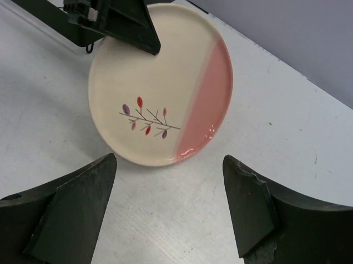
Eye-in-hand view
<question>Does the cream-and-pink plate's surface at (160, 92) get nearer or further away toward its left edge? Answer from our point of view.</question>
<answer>Nearer</answer>
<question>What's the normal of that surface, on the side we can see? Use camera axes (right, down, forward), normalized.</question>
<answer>[0.47, 0.26, -0.84]</answer>
